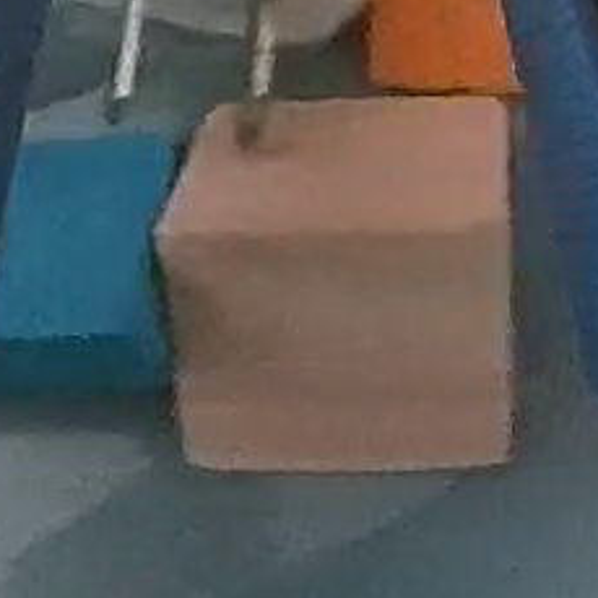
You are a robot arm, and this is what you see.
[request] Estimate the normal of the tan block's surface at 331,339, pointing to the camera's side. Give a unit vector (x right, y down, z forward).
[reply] x=-0.10, y=0.47, z=-0.87
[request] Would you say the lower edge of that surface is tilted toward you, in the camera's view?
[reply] no
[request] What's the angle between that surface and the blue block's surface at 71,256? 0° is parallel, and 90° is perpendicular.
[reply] 46°
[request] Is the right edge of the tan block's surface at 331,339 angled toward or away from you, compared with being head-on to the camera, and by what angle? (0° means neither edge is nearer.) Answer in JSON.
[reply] {"direction": "toward", "degrees": 5}
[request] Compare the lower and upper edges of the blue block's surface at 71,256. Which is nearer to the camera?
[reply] lower
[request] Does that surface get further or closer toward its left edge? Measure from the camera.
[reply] further
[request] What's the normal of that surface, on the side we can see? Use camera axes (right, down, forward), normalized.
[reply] x=-0.12, y=-0.31, z=-0.94
